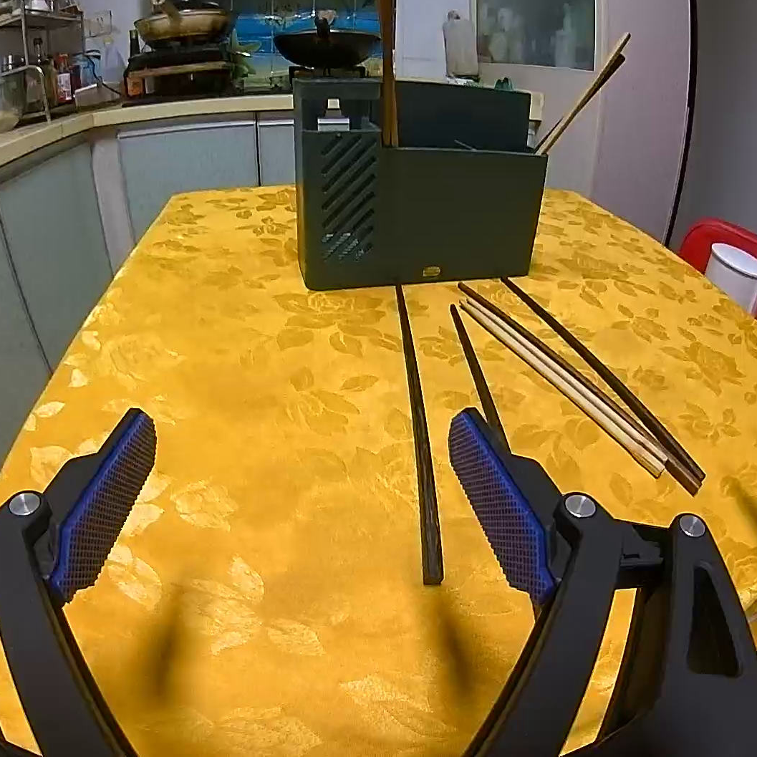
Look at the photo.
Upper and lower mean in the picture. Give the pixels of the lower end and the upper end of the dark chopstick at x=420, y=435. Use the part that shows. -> x=434, y=585 and x=398, y=285
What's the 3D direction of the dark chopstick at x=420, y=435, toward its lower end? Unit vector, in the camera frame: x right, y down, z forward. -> x=0.03, y=0.63, z=-0.77
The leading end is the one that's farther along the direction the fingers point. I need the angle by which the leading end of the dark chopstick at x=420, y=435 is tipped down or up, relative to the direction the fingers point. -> 14 degrees up
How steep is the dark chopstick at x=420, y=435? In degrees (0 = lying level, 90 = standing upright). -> 0 degrees
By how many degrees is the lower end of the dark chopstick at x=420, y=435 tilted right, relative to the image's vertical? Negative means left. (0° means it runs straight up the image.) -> 7
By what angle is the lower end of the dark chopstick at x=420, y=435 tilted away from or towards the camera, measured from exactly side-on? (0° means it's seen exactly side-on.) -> 49 degrees towards
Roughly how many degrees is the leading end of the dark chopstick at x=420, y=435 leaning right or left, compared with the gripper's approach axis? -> 7 degrees right
